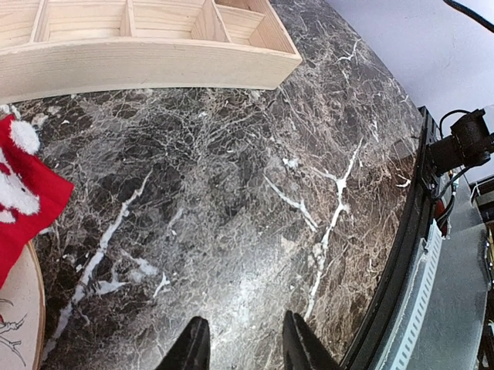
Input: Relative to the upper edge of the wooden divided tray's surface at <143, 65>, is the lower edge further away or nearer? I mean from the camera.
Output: Further away
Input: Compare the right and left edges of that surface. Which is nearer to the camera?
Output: Left
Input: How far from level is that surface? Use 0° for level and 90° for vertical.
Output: 90 degrees
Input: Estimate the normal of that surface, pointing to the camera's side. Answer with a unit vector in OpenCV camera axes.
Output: x=0.32, y=0.93, z=-0.19
